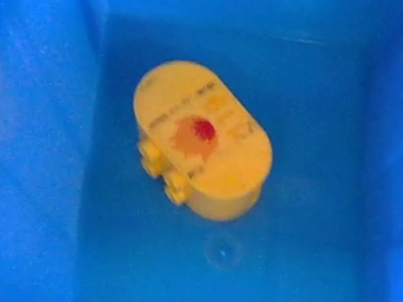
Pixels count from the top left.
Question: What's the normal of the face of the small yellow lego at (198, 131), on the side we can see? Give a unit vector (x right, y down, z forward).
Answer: [0.02, -0.38, -0.93]

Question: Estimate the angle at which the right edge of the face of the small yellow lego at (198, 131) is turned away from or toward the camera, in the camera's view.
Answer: 1 degree away from the camera

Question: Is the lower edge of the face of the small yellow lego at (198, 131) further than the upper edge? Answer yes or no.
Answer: No

